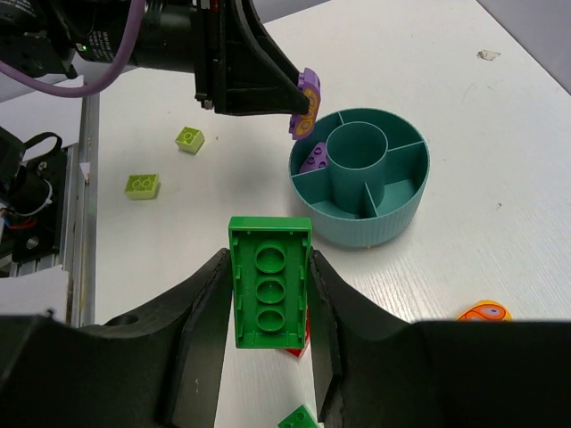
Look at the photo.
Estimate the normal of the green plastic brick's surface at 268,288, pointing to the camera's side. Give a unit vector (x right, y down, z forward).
(0.01, 0.37, -0.93)
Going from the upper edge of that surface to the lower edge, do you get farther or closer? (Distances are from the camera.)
Farther
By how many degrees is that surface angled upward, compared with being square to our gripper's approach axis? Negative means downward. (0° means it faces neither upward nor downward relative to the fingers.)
28
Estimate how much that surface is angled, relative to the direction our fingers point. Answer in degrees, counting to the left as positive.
-1
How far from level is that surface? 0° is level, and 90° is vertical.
52 degrees
